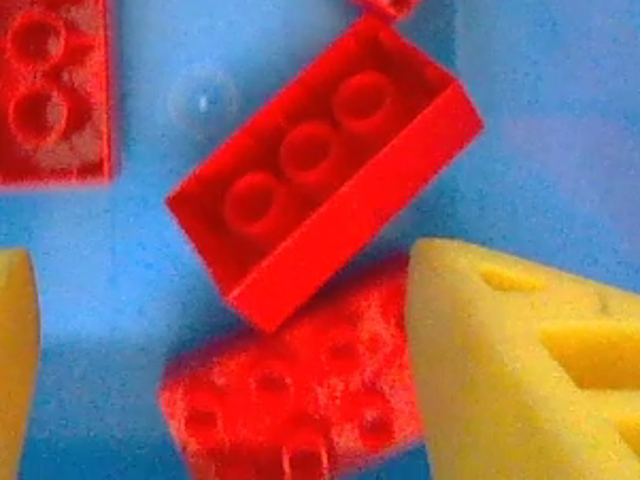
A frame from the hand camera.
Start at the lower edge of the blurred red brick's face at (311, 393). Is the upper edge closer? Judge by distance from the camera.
Yes.
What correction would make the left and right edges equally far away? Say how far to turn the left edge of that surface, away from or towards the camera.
0 deg.
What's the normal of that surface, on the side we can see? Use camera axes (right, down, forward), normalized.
[0.01, 0.10, -1.00]
